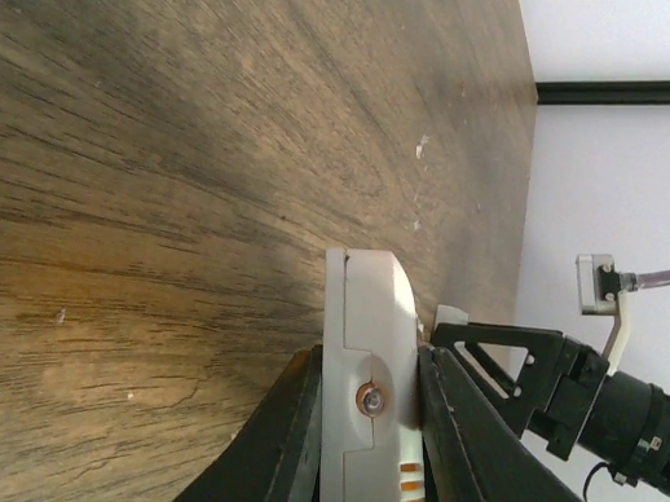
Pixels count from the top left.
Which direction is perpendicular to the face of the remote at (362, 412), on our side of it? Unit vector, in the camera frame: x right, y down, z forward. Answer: x=0.02, y=-0.28, z=-0.96
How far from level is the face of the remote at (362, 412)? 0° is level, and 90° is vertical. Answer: 65°.
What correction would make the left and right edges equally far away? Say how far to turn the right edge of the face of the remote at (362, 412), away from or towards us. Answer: Turn it towards us by 4°.
